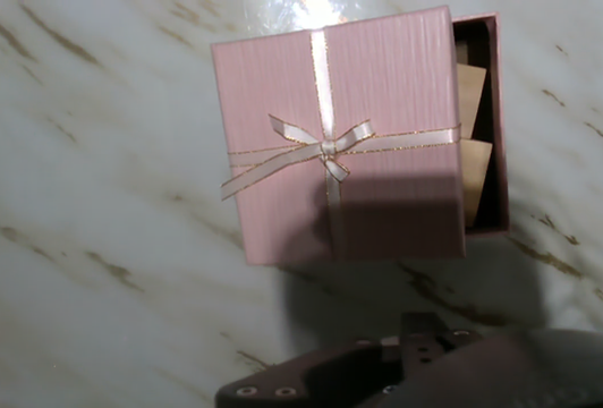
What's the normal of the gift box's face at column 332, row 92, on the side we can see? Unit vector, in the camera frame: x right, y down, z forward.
[-0.27, 0.22, -0.94]
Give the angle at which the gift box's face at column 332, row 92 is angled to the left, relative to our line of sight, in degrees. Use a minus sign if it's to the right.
12
